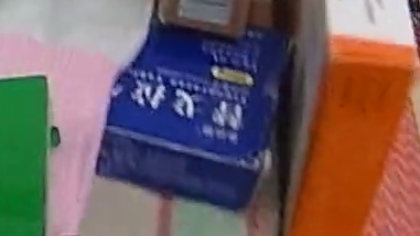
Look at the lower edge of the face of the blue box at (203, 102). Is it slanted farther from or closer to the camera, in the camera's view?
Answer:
closer
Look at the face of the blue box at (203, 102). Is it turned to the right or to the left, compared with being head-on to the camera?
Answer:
right
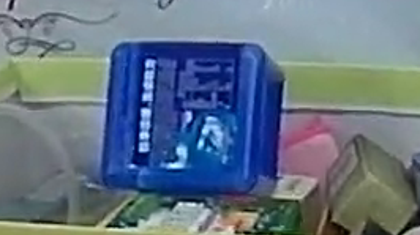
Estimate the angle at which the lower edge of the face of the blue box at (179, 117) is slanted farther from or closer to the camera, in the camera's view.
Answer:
7 deg closer
